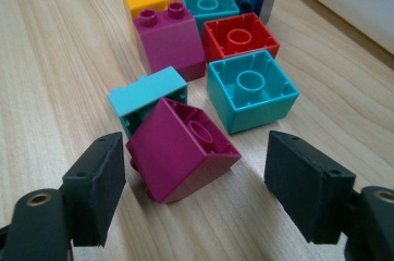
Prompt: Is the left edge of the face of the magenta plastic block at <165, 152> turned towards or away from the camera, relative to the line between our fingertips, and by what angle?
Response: 37 degrees away

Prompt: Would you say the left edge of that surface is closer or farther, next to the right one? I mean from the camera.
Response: farther

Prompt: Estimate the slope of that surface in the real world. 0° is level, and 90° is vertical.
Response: 43 degrees

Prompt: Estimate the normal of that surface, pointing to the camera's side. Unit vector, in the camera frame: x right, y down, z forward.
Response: (-0.52, -0.04, -0.85)

